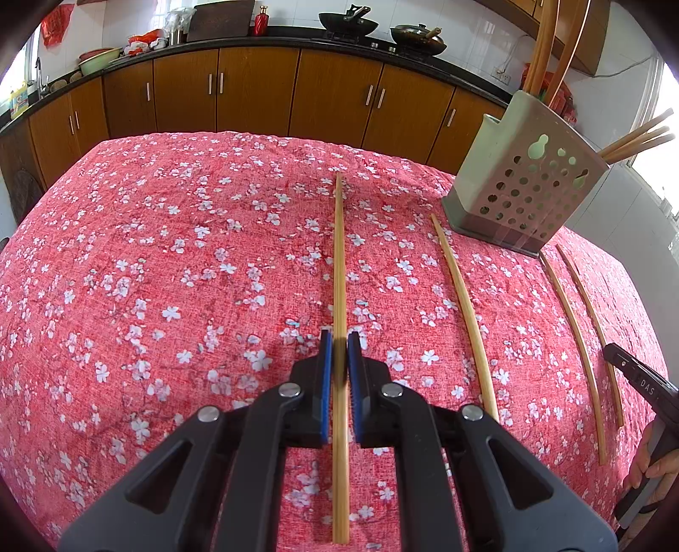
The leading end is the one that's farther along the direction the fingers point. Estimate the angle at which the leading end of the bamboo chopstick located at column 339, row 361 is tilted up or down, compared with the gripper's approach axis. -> 36 deg up
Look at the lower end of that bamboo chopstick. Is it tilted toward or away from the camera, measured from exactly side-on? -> Toward
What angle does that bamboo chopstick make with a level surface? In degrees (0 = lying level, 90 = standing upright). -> 0 deg
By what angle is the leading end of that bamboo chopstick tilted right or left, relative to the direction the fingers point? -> 0 deg
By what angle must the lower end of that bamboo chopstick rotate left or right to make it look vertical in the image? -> 0 deg
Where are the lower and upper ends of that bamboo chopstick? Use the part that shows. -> column 340, row 543 and column 338, row 172
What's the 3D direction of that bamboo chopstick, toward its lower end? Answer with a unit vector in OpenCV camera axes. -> [0.00, 0.78, -0.63]
